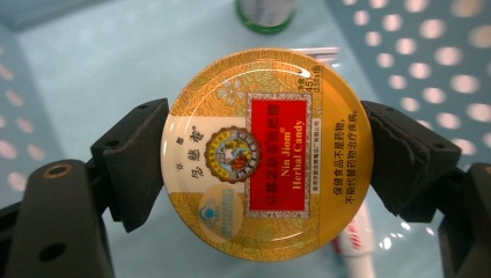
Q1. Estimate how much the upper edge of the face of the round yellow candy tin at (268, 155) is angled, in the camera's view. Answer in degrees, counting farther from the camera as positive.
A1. -3

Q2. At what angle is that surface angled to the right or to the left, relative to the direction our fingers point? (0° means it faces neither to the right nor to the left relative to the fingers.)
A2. 2 degrees to the right

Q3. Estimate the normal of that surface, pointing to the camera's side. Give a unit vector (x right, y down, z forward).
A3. x=0.03, y=-0.01, z=-1.00

